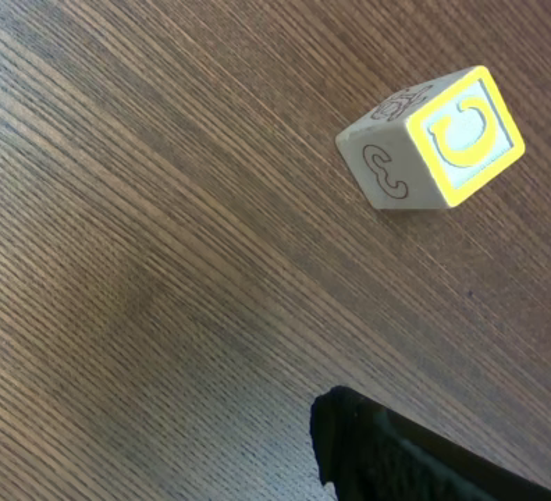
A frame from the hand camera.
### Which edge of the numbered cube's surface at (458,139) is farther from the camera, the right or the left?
right

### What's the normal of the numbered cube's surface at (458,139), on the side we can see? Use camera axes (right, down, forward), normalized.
x=0.42, y=0.04, z=-0.91

